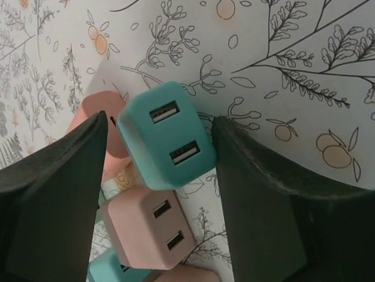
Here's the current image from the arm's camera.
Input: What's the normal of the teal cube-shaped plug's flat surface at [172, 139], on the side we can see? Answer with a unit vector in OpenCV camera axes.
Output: (0.24, 0.07, -0.97)
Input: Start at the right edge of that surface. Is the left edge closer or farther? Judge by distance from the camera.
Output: Closer
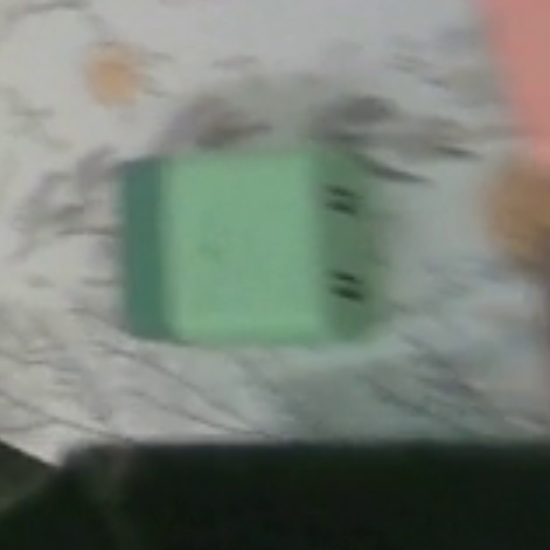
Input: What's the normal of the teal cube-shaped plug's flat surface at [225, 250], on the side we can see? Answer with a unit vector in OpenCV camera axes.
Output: (-0.40, -0.09, -0.91)
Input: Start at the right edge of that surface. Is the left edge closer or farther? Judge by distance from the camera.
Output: Farther
